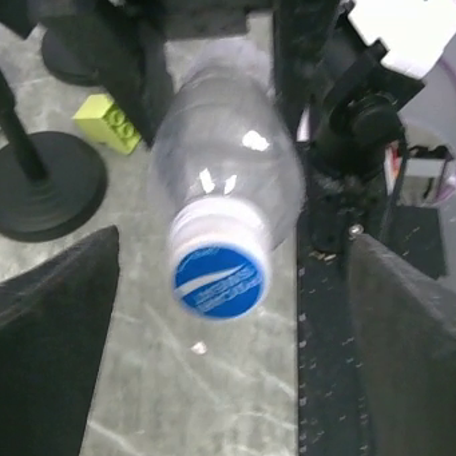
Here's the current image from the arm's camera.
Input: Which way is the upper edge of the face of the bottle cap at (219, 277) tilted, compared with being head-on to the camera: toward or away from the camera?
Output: toward the camera
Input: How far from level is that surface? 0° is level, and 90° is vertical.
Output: 60°
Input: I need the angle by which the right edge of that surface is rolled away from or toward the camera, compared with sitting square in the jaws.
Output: 1° away from the camera
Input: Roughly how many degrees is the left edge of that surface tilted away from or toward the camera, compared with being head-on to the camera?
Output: 4° away from the camera
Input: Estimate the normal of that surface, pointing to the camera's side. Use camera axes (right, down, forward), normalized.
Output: x=-0.04, y=0.52, z=-0.85
